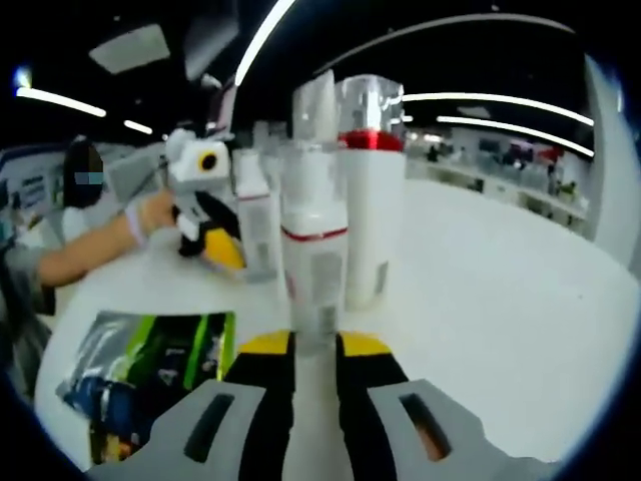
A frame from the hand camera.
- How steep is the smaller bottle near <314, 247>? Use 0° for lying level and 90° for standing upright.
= 87 degrees
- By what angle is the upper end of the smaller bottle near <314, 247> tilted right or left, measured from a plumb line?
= left by 1 degree
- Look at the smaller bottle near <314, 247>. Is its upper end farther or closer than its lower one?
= closer
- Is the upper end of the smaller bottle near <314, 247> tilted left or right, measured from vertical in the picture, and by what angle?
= left by 2 degrees
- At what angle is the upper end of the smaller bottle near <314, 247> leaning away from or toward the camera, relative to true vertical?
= away from the camera by 2 degrees
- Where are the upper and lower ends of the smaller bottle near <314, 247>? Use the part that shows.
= <311, 141> and <319, 352>
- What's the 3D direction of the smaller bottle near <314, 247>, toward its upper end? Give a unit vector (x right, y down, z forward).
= [-0.03, -0.93, -0.38]
